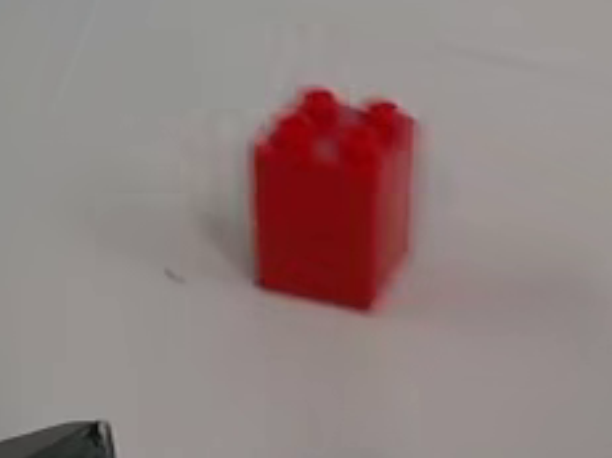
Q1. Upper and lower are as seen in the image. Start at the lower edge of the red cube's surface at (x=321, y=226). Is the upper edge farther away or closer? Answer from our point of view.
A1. Closer

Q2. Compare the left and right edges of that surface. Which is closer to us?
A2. The right edge

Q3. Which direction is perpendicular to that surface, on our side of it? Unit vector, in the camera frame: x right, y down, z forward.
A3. x=-0.33, y=0.53, z=-0.78

